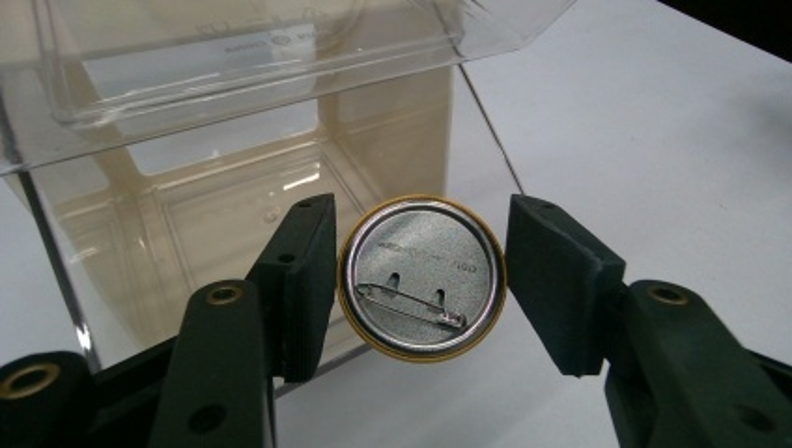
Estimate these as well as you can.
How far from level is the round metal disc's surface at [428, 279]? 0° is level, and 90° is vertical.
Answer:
20°
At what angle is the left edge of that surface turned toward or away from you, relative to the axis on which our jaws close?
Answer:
1° toward
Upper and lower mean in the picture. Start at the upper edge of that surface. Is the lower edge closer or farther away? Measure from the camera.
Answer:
Closer
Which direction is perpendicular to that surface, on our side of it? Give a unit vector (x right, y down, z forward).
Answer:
[0.02, -0.32, -0.95]
